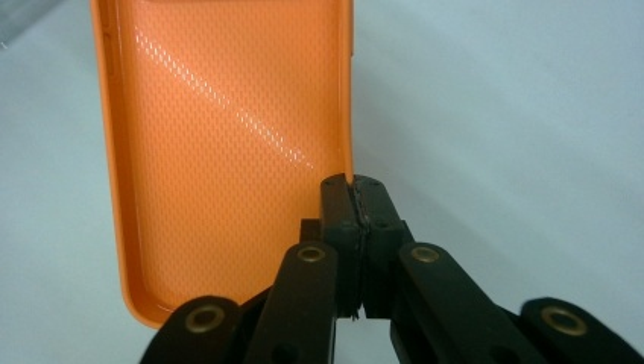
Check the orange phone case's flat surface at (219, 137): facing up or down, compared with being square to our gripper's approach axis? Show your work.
Normal (right, down, forward): (0.02, 0.17, -0.99)
Fingers: (-0.01, -0.31, 0.95)
Result: Up
